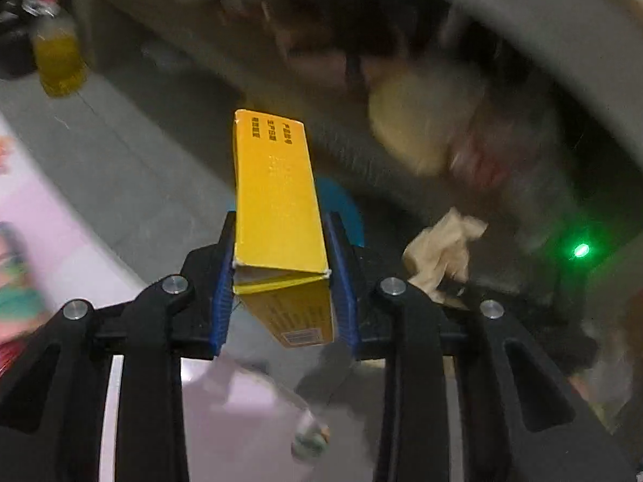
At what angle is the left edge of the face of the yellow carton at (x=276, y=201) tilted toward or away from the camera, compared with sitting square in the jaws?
toward by 9°
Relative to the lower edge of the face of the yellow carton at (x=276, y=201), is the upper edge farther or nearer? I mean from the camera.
farther
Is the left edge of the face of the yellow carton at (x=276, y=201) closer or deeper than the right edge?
closer
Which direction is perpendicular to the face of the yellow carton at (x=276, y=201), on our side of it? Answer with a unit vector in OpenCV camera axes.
[0.28, -0.44, -0.85]
